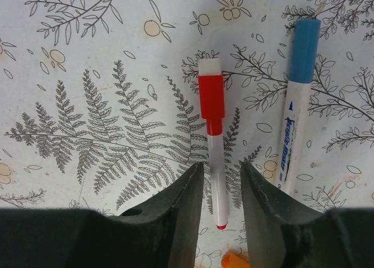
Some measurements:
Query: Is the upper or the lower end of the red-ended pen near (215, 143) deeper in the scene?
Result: Lower.
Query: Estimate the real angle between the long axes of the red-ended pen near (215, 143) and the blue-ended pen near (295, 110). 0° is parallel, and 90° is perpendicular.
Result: 7 deg.
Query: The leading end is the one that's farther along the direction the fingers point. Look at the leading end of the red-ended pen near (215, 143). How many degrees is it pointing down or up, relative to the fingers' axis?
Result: 65 deg up.
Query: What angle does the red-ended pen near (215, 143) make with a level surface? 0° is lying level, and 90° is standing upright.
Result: 3 deg.
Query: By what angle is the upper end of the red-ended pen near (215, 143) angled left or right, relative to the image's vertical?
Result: 4 deg left.
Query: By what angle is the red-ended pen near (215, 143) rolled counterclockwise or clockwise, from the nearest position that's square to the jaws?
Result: 3 deg counterclockwise.
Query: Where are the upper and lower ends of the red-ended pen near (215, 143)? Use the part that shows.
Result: (208, 58) and (221, 229)
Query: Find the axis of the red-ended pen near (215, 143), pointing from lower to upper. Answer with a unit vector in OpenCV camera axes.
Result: x=-0.12, y=-0.91, z=-0.41
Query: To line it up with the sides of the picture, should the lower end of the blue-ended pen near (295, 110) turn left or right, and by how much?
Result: Turn it 9 deg right.
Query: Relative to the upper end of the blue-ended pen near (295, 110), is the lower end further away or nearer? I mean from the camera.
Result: Further away.
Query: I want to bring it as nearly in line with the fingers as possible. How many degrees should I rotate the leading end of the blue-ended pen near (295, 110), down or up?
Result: Turn it 61 deg down.
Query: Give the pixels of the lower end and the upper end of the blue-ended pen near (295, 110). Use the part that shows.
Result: (282, 193) and (309, 19)
